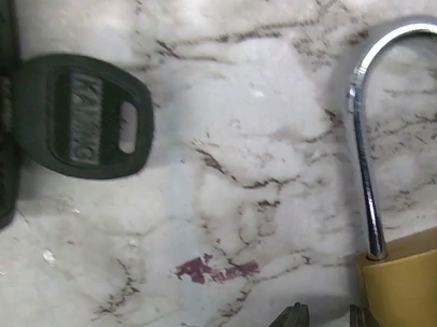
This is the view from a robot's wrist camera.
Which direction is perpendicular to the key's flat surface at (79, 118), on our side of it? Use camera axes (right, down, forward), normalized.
(0.07, 0.16, -0.99)
